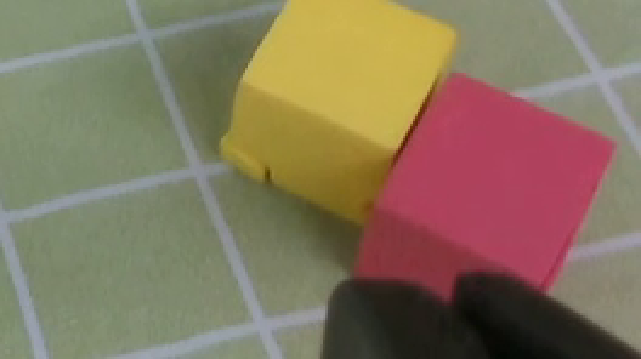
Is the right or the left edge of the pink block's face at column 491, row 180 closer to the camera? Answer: Left
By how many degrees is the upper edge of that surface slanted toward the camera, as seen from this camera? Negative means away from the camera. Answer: -29
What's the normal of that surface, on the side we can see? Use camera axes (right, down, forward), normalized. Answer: (0.13, -0.47, -0.87)
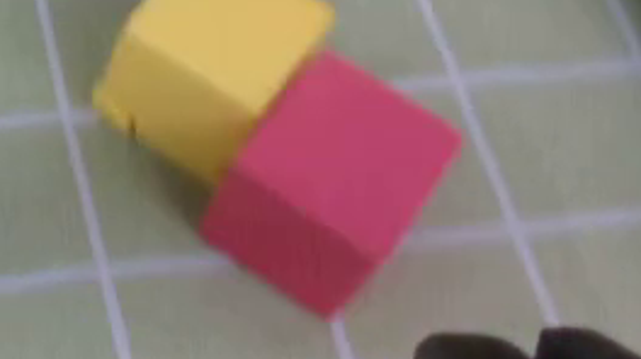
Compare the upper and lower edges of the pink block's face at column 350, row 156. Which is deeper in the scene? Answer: Upper
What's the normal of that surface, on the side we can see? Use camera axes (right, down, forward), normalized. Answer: (0.29, -0.45, -0.84)
